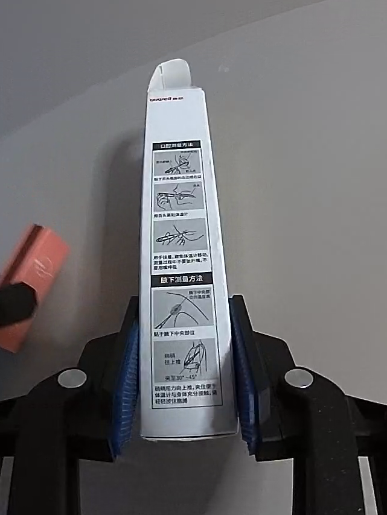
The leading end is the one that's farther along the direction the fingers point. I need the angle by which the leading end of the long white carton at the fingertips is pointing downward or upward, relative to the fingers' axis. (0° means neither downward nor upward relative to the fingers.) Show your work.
Ends: upper <174, 59>; lower <188, 439>
Axis, lower to upper (right, down, forward): x=-0.05, y=-0.88, z=0.47
Fingers: x=-0.01, y=-0.36, z=0.93
Result: 41 deg up

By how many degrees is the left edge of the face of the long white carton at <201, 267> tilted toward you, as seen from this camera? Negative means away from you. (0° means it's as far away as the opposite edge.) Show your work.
Normal (right, down, forward): x=-0.06, y=-0.47, z=-0.88
Result: -3

